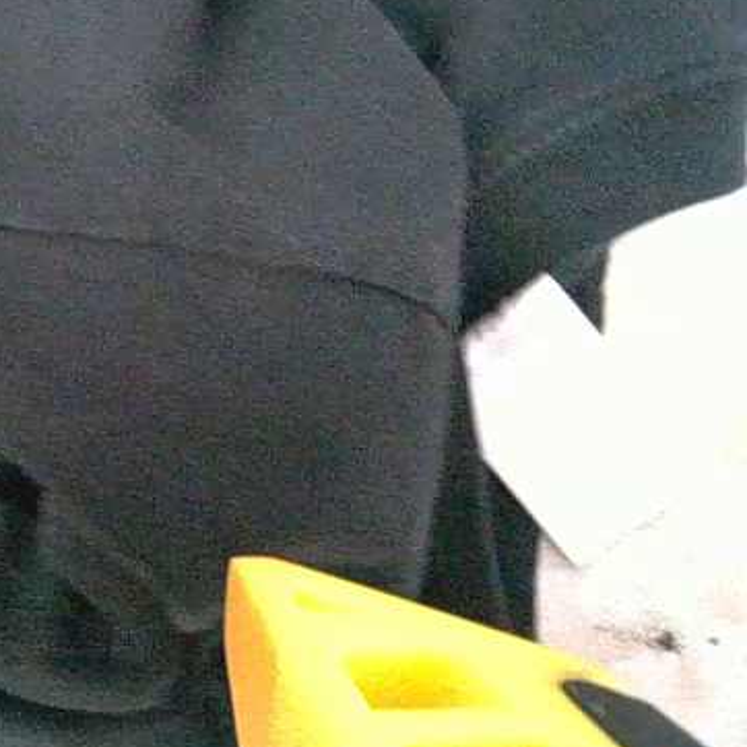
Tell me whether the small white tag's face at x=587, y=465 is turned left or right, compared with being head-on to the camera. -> Right.
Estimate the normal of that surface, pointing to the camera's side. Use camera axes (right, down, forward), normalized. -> x=0.12, y=-0.14, z=-0.98
